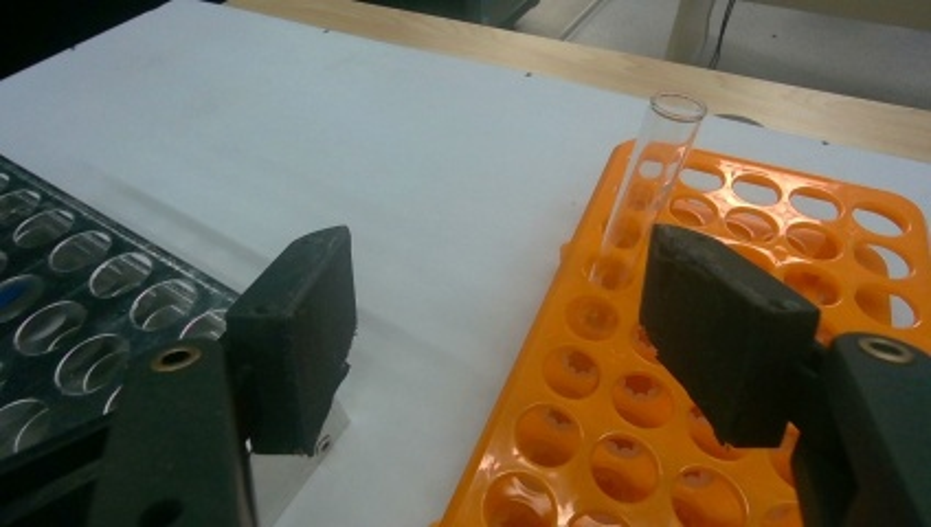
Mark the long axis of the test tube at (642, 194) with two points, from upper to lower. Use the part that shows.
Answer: (684, 95) and (604, 285)
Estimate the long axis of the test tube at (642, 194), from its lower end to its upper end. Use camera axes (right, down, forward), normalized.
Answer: [-0.04, -0.53, -0.85]
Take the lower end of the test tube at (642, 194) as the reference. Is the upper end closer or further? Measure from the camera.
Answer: Closer
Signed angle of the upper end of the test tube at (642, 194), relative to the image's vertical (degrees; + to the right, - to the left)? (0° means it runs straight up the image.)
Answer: 23
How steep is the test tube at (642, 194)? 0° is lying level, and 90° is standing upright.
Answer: 82°
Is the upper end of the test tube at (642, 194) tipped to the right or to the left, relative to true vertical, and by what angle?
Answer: 4° right
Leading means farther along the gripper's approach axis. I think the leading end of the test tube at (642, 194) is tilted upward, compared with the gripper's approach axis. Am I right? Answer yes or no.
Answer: No
